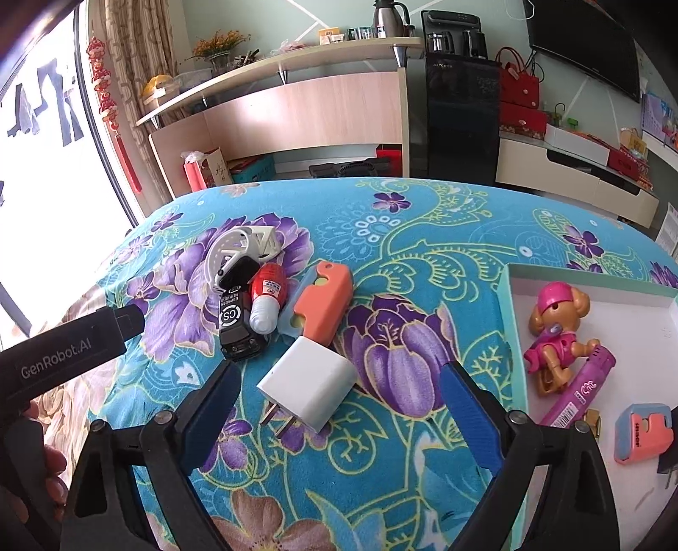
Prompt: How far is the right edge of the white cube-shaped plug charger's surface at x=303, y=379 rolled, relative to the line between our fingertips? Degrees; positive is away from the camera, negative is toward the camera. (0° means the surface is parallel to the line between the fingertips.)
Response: -7

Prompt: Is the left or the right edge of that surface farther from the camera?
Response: Left.

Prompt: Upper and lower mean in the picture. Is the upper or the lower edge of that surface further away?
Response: Upper.

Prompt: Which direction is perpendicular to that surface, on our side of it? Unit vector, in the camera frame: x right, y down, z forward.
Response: x=-0.12, y=-0.74, z=-0.66

